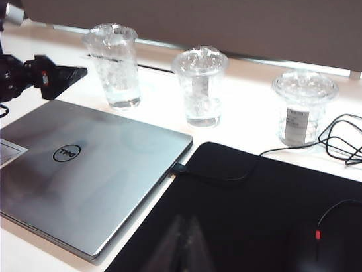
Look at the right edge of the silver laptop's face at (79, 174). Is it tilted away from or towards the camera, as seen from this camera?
Towards.

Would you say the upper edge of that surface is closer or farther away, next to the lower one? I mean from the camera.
Farther away.

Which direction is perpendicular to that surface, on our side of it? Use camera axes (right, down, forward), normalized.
[-0.10, -0.78, -0.62]

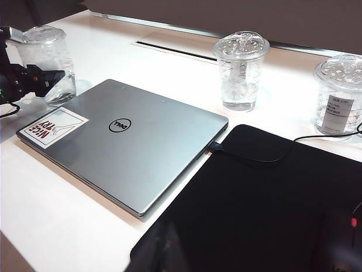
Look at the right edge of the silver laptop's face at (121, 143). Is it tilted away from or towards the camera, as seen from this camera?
Towards.

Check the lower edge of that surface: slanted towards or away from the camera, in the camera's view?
Towards.

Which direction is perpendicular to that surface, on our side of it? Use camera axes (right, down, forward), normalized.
[-0.11, -0.75, -0.65]

